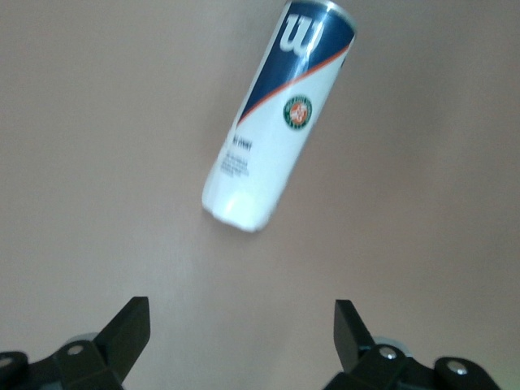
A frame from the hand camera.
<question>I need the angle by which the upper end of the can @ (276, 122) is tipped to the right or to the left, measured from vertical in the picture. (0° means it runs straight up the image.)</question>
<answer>right by 25°</answer>
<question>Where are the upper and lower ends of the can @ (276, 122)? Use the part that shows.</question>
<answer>(331, 1) and (229, 224)</answer>
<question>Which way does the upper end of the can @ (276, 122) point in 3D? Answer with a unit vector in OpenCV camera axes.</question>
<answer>[0.42, -0.90, -0.10]</answer>
